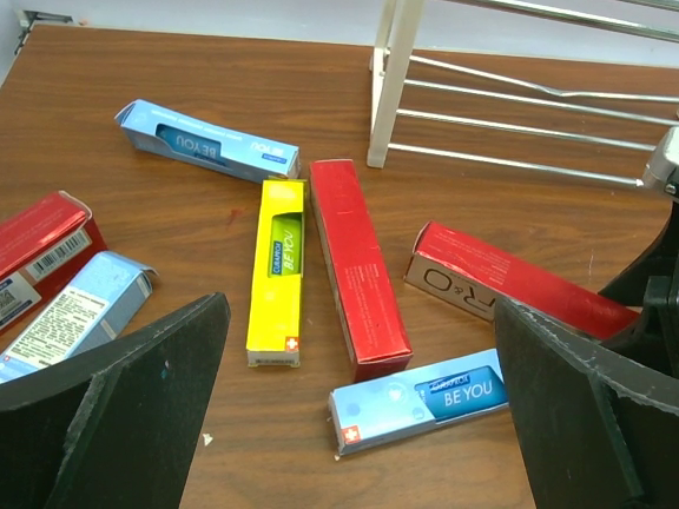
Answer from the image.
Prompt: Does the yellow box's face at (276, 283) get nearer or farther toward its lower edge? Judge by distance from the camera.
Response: Nearer

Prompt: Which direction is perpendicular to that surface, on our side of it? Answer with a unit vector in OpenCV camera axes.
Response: x=0.09, y=-0.55, z=-0.83

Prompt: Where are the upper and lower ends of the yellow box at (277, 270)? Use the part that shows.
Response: (286, 179) and (269, 366)

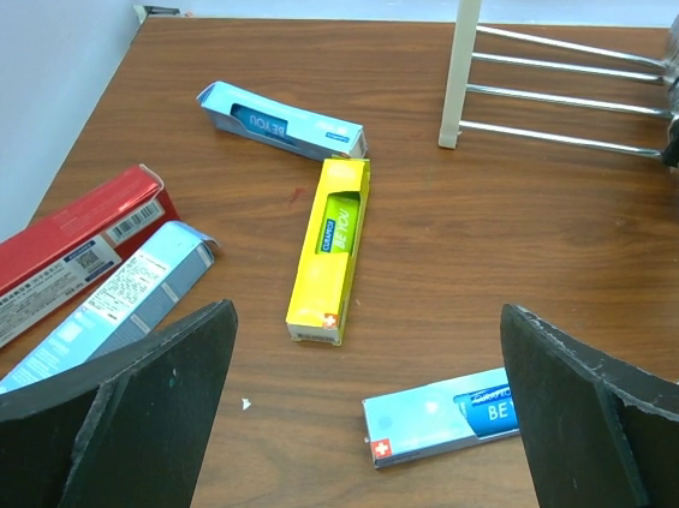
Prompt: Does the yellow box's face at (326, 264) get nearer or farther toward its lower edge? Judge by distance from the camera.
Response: Nearer

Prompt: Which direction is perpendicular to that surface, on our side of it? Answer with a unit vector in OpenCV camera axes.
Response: x=-0.08, y=-0.53, z=-0.84

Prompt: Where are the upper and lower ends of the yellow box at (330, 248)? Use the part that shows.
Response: (349, 156) and (311, 343)

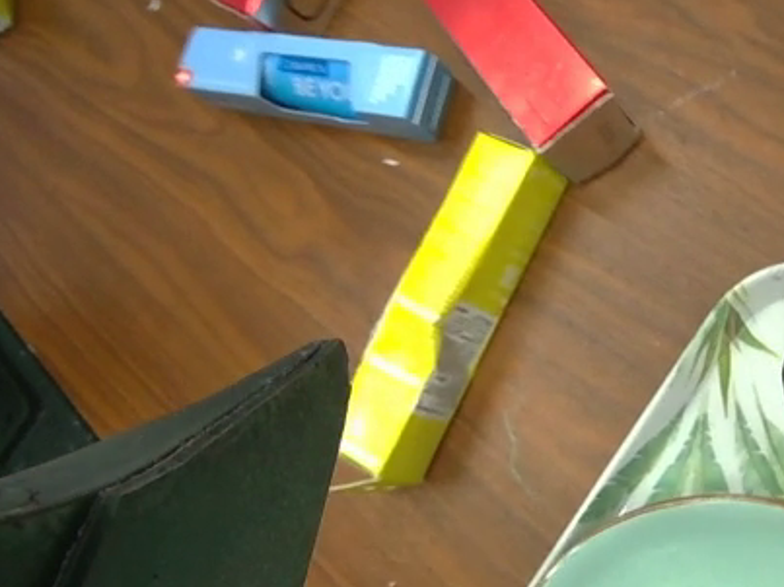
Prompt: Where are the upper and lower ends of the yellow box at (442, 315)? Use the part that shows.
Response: (520, 144) and (361, 496)

